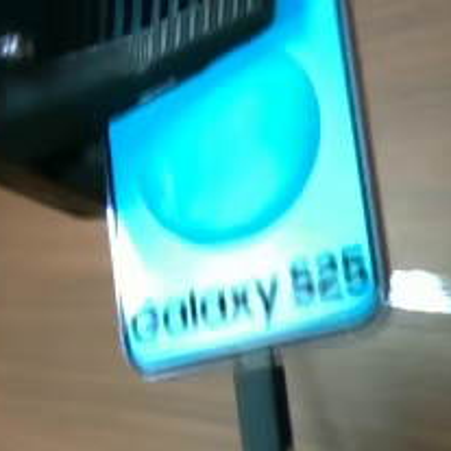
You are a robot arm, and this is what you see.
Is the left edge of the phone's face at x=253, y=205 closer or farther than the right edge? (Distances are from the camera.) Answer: Farther.
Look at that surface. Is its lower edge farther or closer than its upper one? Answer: Closer.
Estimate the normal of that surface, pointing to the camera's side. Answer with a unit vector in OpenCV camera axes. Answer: [-0.54, -0.26, -0.80]
